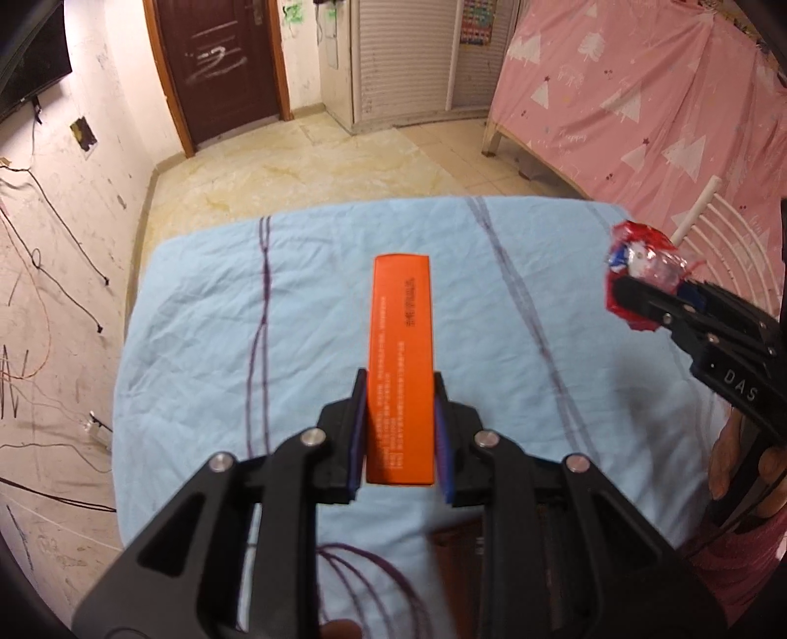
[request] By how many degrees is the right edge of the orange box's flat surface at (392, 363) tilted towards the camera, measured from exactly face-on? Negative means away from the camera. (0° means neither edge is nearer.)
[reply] 2
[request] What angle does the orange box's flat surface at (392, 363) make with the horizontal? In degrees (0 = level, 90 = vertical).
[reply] 8°
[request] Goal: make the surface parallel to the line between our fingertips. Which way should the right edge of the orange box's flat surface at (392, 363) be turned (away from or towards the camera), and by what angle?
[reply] turn it 2° away from the camera
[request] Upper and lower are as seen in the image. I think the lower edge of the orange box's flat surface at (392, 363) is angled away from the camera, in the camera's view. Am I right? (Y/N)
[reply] N
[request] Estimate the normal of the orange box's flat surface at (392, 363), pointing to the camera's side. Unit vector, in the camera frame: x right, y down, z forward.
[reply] [-0.03, -0.40, -0.92]
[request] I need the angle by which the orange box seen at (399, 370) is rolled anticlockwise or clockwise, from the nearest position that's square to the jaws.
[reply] 0°
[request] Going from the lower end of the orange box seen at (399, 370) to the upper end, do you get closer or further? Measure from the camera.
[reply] further
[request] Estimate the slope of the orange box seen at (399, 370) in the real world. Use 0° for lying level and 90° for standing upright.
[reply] 6°
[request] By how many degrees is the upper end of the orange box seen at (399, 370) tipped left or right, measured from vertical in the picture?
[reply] 0°
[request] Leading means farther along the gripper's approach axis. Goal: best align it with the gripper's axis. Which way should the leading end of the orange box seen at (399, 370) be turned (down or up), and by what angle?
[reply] turn it 50° down
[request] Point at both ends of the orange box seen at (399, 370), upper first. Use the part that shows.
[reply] (398, 253) and (399, 486)
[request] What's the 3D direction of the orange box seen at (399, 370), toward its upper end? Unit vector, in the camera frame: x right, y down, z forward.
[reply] [0.01, -0.92, 0.40]
